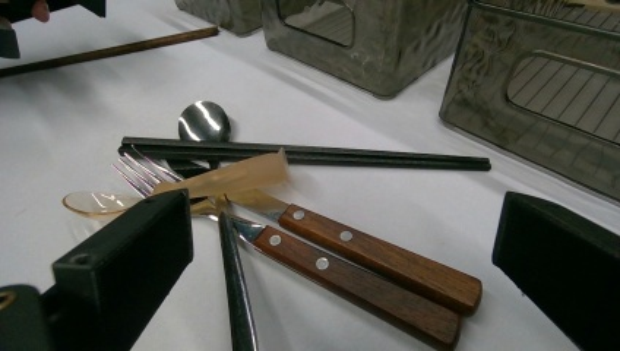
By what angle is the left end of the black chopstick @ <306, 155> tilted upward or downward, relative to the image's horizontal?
upward by 3°
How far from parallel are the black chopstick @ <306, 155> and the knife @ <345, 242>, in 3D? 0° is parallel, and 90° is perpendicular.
25°
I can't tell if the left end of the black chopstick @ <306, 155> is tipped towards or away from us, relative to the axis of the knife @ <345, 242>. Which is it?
towards us
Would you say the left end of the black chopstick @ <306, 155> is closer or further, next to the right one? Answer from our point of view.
further
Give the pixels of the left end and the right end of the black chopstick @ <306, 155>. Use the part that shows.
<119, 145> and <490, 164>
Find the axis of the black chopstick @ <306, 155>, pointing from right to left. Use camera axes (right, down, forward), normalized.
[-0.99, -0.06, 0.14]
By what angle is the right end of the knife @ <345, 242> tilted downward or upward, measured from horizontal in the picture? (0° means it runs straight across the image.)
downward by 24°
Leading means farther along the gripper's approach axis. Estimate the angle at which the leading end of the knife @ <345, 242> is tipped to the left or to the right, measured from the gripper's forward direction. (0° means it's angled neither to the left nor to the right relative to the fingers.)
to the left by 57°
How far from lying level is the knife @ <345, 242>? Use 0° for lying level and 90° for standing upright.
4°
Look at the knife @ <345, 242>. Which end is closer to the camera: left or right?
the right end
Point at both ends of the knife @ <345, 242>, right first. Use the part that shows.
<479, 302> and <229, 189>
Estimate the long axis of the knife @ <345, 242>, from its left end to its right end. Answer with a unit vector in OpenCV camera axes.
[0.83, 0.31, -0.47]
